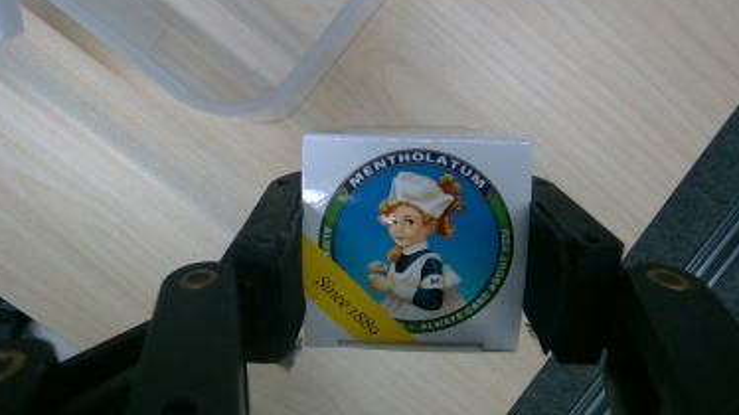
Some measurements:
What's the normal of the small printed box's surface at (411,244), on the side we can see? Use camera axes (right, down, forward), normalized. (0.00, 0.17, -0.98)
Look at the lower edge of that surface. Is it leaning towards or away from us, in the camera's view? Away from us.
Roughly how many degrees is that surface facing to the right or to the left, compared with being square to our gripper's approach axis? 0 degrees.
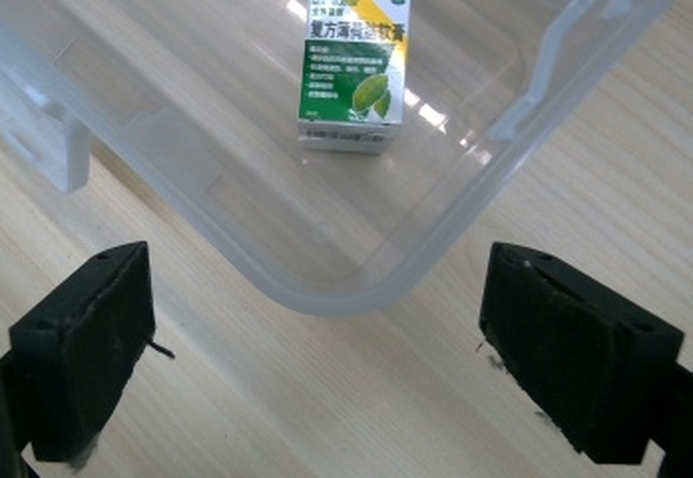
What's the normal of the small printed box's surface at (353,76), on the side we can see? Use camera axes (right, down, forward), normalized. (0.08, -0.08, -0.99)
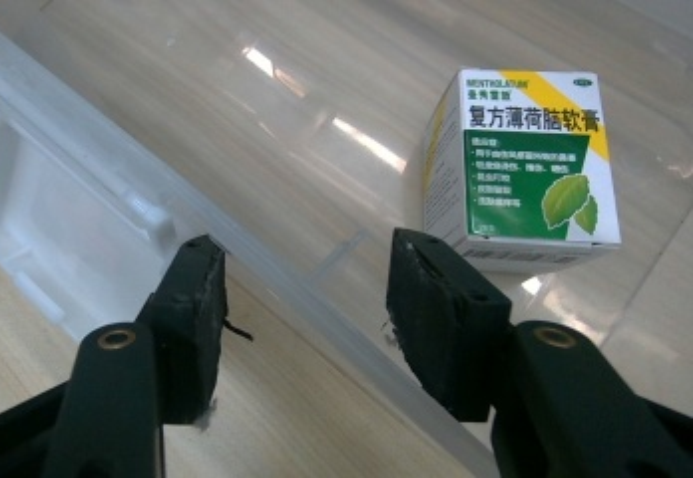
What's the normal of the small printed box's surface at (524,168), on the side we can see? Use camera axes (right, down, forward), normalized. (0.10, -0.28, -0.95)
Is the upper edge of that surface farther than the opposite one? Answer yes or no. Yes.
